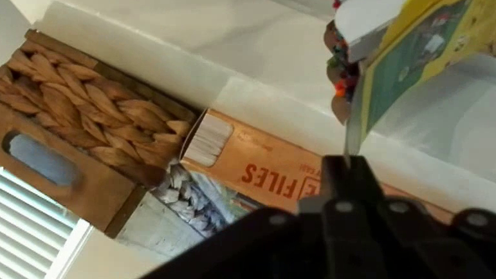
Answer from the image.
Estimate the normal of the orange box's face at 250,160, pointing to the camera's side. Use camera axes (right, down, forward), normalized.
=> (-0.10, -0.34, -0.94)
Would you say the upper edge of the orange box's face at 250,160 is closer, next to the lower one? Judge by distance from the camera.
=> nope
